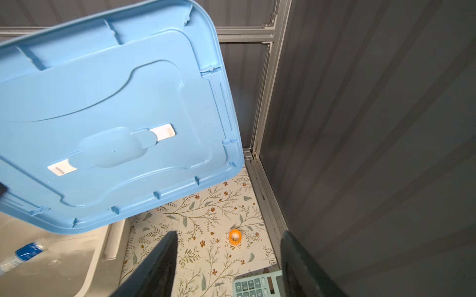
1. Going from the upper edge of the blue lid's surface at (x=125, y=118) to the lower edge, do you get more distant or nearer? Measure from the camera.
more distant
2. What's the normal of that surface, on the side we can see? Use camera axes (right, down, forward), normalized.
(0.26, 0.61, -0.75)
